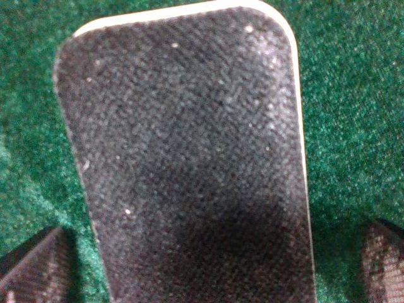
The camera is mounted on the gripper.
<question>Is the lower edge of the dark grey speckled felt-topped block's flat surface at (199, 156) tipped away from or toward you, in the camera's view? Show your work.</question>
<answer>Normal (right, down, forward): x=-0.01, y=0.27, z=-0.96
Result: Away</answer>
